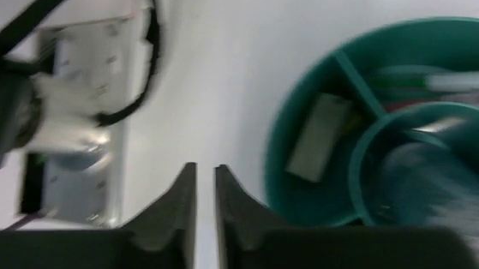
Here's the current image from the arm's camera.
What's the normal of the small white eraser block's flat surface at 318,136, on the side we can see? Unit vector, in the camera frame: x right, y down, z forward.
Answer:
(-0.09, 0.04, -0.99)
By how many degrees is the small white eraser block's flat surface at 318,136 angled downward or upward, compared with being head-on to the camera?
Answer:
2° down
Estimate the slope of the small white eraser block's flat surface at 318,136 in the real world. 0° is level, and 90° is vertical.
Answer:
13°
